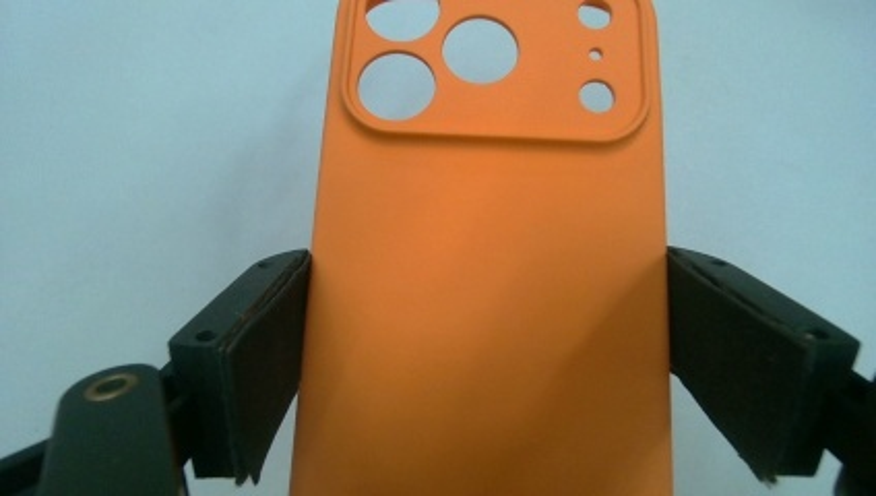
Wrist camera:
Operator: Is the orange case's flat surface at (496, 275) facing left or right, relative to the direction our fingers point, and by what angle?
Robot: 0°.
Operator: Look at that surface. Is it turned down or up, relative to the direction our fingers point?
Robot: Up.
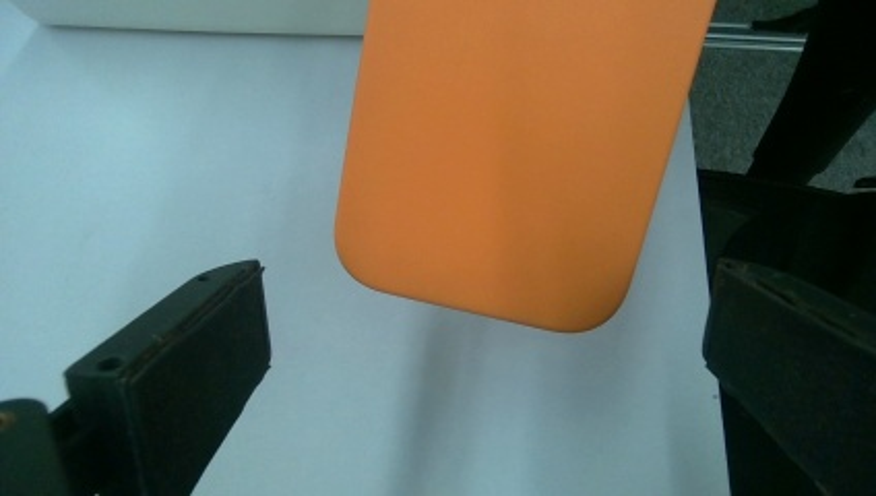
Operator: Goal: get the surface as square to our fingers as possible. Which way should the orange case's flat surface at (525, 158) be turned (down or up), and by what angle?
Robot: Turn it down by 7°.
